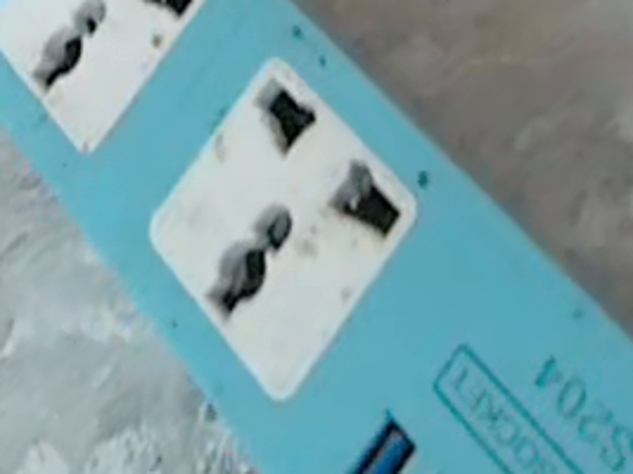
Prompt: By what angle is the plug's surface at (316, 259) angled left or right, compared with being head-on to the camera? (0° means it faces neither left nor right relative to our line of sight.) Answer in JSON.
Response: {"direction": "left", "degrees": 24}

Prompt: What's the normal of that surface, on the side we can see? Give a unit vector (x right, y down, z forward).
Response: x=-0.41, y=-0.17, z=-0.90

